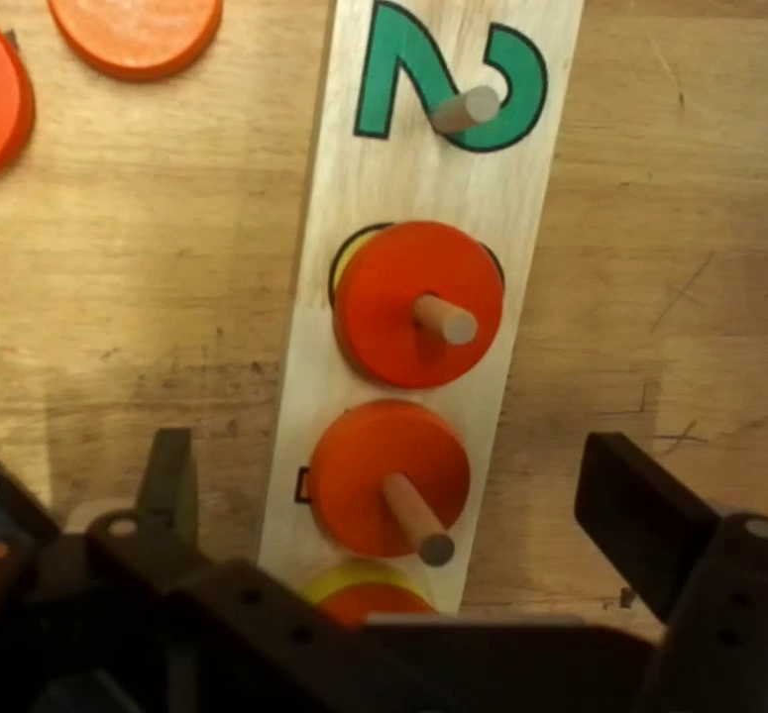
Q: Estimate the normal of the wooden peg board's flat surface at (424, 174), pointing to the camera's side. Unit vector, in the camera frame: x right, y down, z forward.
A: [0.27, 0.21, -0.94]
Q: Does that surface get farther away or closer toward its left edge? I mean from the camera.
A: closer
